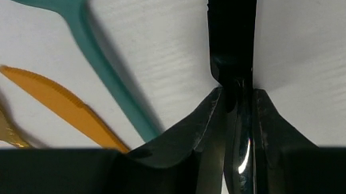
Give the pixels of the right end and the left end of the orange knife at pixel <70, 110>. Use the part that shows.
<127, 152> and <6, 62>
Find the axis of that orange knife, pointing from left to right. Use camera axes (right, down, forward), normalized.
x=0.68, y=0.64, z=0.36
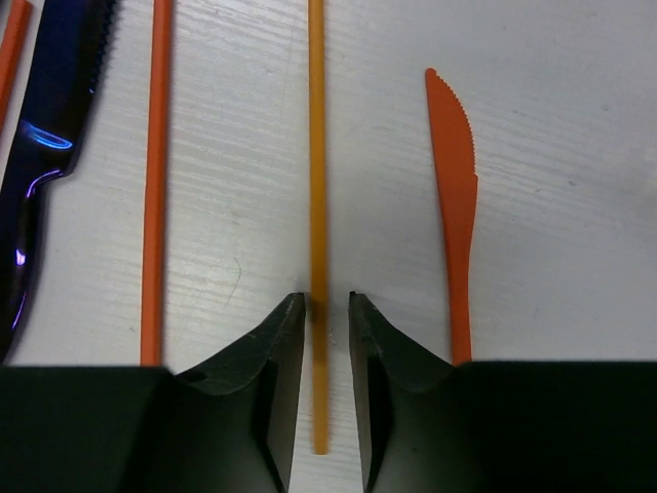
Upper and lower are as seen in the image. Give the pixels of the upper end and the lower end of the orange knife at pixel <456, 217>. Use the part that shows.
<447, 65> and <462, 364>
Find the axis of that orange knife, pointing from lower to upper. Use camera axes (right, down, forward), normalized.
x=-0.13, y=-0.95, z=-0.28
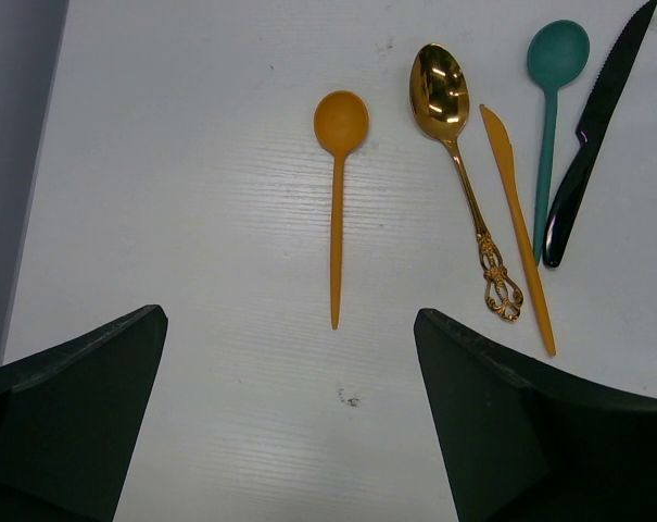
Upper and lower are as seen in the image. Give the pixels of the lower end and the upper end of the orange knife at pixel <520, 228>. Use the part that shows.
<551, 356> and <489, 103>
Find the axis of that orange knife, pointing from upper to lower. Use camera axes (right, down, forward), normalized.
x=0.16, y=0.97, z=-0.17
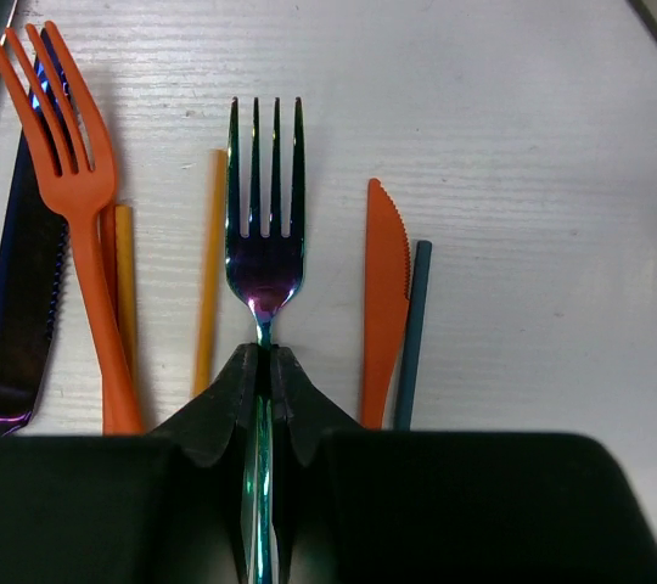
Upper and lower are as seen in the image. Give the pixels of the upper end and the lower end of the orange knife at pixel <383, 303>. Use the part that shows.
<391, 179> and <374, 428>
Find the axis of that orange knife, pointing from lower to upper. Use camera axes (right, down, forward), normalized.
x=0.04, y=-0.98, z=-0.18
